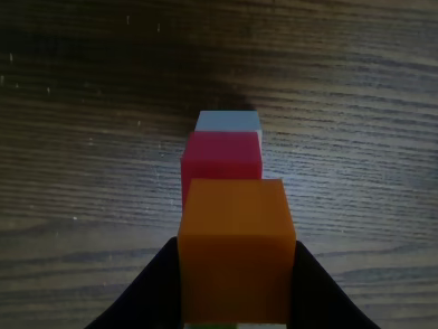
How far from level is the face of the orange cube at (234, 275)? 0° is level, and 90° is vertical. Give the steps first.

Normal (right, down, forward): [-0.05, 0.29, -0.96]
Up: [-0.03, 0.40, -0.92]
Result: 7°

